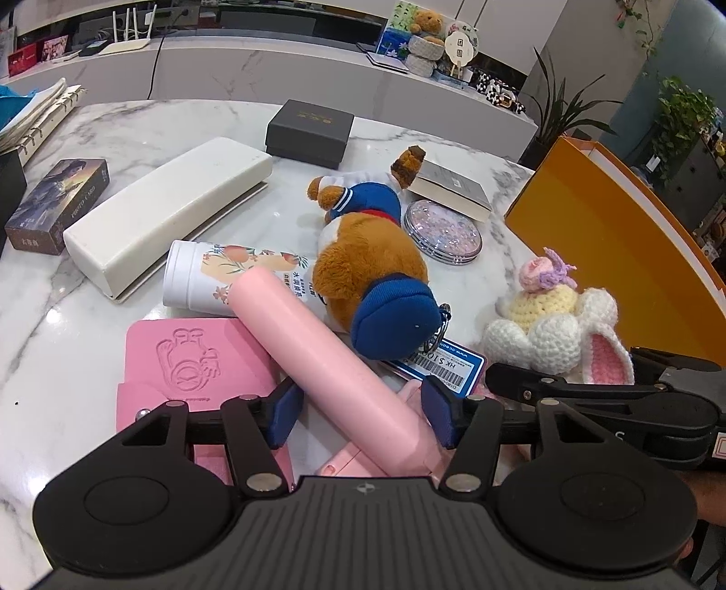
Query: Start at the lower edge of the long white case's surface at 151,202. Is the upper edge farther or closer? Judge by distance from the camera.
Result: Farther.
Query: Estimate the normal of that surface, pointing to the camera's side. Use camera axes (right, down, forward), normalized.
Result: [0.29, -0.60, -0.74]
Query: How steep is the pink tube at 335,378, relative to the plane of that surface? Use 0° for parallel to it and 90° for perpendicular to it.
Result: 1°.
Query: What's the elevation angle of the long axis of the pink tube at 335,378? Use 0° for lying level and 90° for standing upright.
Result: 2°.
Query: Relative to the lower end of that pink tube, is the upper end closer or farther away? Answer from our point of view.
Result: Farther away.
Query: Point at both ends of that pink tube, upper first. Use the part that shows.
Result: 241,274 and 434,476
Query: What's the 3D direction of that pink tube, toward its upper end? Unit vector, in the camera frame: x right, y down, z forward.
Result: [-0.70, -0.67, 0.25]
